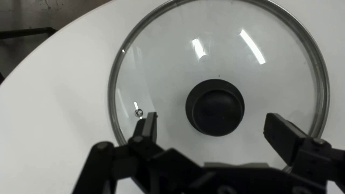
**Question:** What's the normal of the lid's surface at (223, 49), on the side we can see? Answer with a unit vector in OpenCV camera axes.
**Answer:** x=-0.13, y=0.14, z=-0.98

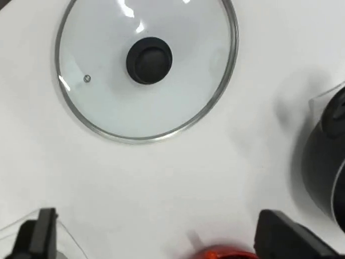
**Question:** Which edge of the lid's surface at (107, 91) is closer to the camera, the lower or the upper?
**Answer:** Upper.

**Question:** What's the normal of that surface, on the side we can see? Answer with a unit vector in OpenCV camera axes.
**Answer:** x=0.20, y=0.33, z=-0.92

